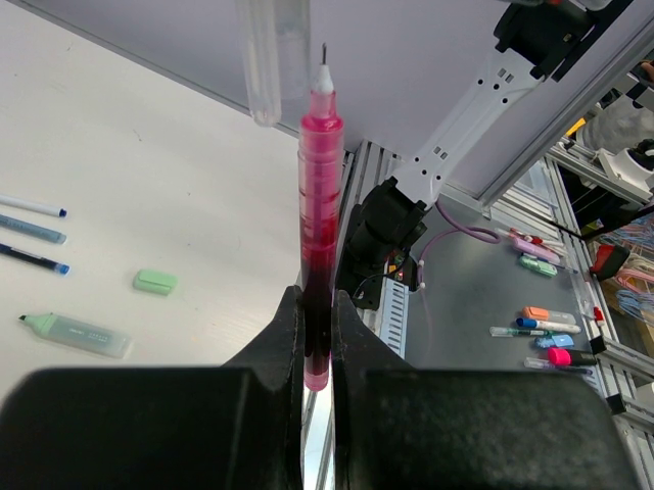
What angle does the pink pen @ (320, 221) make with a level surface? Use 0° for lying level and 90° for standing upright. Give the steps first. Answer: Ends: upper (325, 44); lower (316, 390)
Axis, lower to upper (right, down, forward): (0.03, -0.77, -0.64)
Up: (0.37, -0.59, -0.72)
Result: 67°
